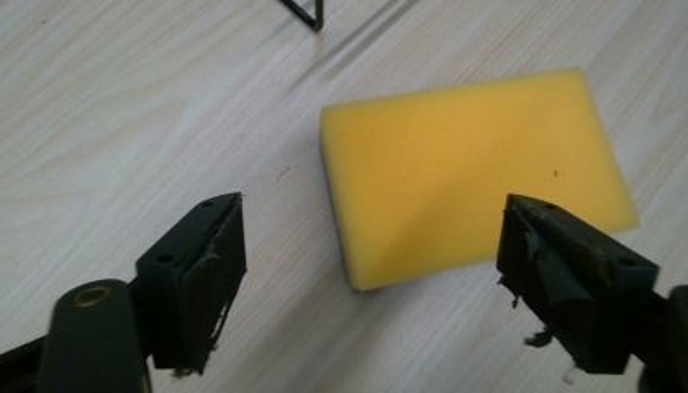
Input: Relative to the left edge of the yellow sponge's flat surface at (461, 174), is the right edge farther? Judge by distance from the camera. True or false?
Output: true
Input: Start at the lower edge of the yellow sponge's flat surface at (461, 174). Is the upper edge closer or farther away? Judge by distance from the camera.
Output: farther away
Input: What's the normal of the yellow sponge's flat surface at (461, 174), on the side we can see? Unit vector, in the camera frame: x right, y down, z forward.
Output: (0.10, -0.18, -0.98)
